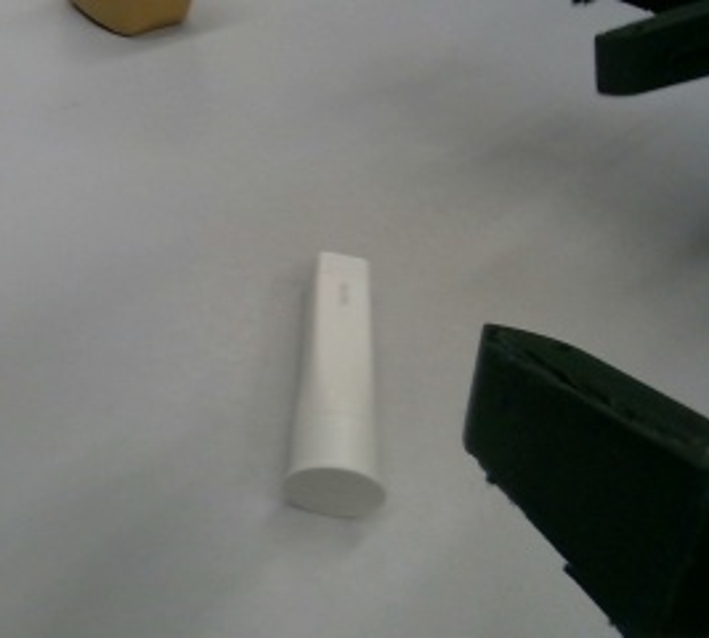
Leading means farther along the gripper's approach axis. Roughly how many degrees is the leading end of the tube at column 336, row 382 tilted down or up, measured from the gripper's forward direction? Up by 31°.
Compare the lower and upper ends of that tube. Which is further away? Upper.
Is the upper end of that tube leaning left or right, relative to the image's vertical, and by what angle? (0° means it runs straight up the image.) Right by 2°.
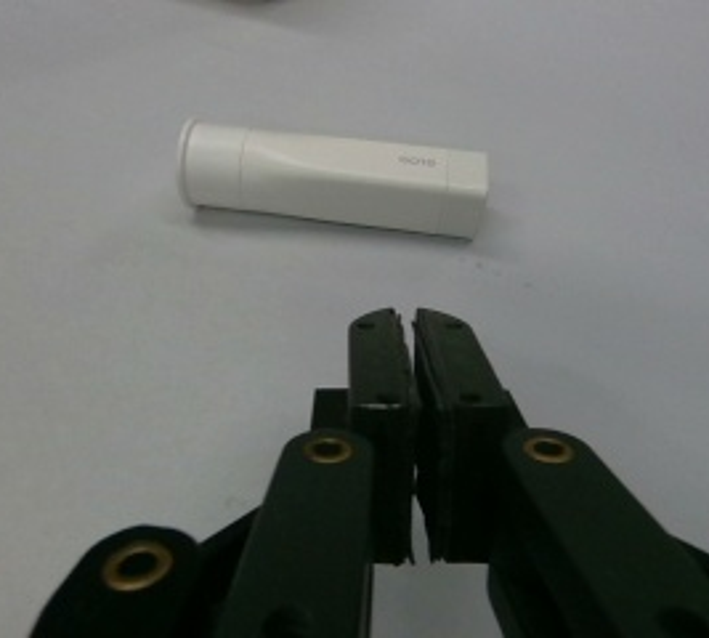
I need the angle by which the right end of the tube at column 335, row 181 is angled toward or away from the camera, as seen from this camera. Toward by 7°.
